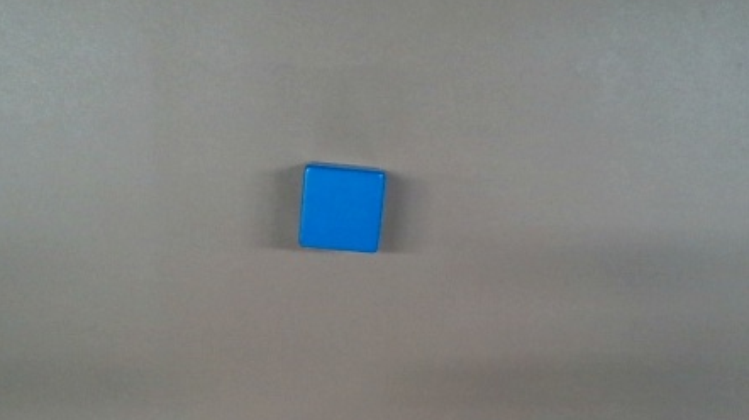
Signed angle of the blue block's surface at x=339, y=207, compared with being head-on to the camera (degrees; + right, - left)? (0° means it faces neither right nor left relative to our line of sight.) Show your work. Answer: Normal (right, down, forward): [0.07, 0.08, -0.99]
Result: 1
